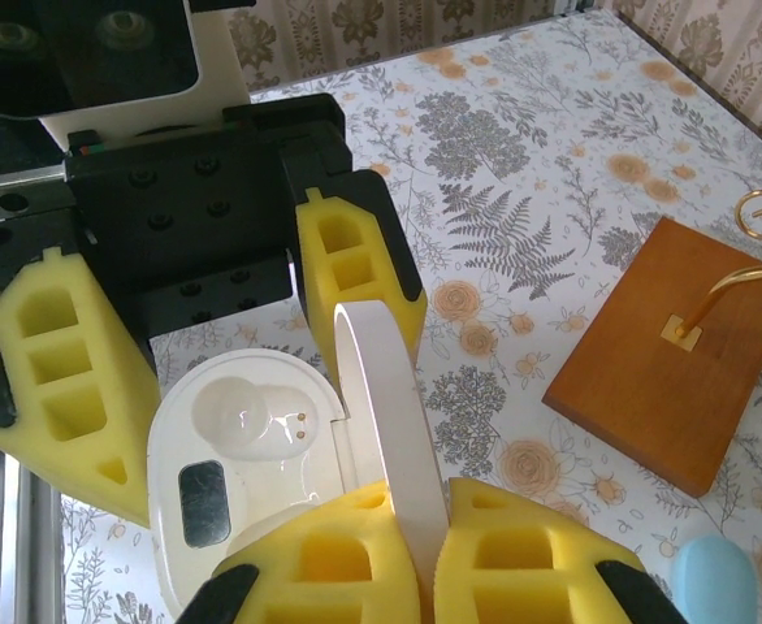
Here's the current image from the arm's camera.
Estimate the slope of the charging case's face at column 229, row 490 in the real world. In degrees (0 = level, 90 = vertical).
14 deg

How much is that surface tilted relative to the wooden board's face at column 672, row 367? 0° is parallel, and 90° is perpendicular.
14 deg

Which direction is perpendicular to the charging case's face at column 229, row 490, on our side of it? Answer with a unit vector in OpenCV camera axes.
x=0.10, y=-0.38, z=-0.92

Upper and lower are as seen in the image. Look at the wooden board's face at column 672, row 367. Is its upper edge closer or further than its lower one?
further

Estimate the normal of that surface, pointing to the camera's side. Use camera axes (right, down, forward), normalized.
x=-0.09, y=-0.53, z=-0.84

